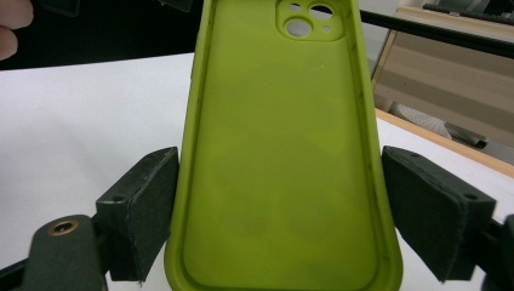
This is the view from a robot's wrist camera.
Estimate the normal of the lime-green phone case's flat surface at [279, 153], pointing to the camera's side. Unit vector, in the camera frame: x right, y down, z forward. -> x=0.01, y=-0.40, z=-0.92
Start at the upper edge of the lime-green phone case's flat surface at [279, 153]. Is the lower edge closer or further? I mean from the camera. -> closer
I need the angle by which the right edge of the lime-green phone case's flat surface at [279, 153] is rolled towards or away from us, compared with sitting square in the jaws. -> 0 degrees
